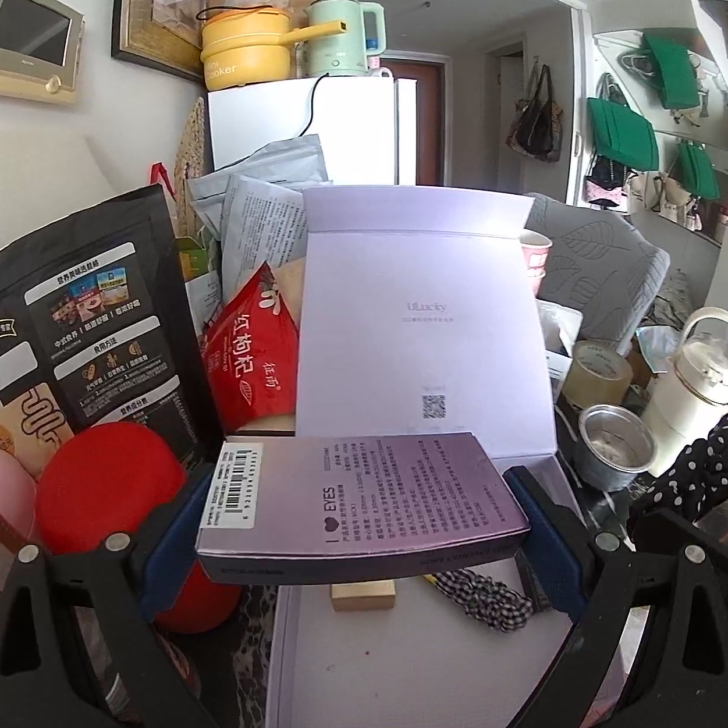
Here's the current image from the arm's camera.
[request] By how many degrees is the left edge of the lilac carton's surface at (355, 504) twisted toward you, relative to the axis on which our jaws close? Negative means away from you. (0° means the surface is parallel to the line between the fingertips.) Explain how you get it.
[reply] Normal (right, down, forward): x=0.06, y=-0.90, z=-0.43
Line between the fingertips: x=1.00, y=0.01, z=0.03
Result: 2
